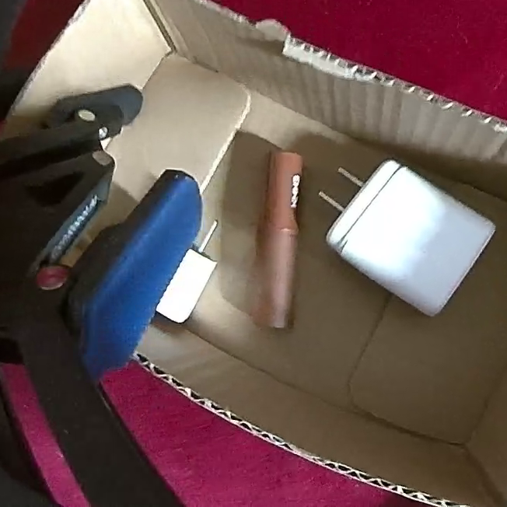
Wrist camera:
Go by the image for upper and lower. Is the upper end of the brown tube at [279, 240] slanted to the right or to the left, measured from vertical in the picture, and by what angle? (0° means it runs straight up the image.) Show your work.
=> Ends: upper [287, 151]; lower [274, 329]
Result: To the right by 4°
